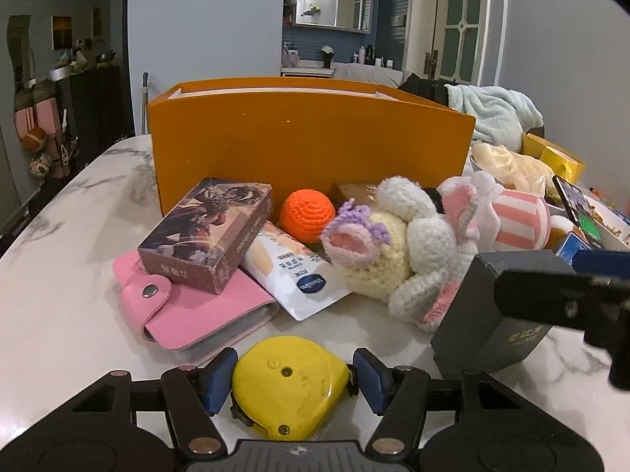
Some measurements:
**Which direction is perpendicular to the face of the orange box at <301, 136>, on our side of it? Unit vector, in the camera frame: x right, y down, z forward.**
[0.24, 0.53, -0.81]

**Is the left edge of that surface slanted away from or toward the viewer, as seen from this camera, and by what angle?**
12 degrees toward.

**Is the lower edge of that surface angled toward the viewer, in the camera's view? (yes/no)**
No.

